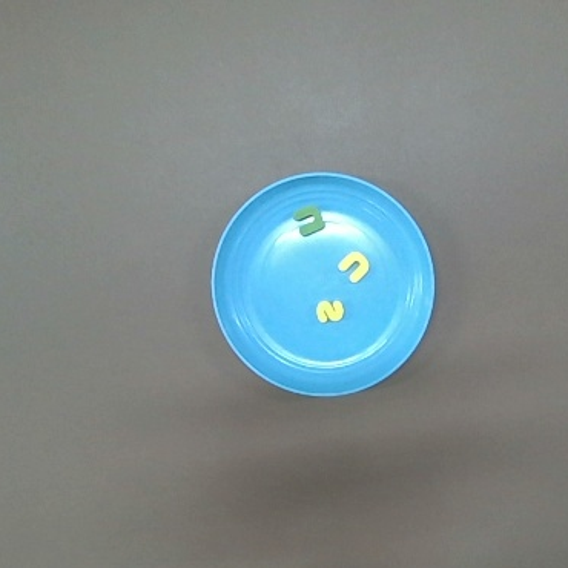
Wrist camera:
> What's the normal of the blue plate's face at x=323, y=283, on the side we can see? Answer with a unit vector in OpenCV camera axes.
(-0.10, 0.07, -0.99)
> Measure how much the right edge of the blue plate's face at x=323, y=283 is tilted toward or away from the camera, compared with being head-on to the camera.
toward the camera by 2°
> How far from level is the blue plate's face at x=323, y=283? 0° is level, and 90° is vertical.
0°
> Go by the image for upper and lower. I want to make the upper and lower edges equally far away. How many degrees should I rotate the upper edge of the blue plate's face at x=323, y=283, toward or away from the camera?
turn it away from the camera by 4°
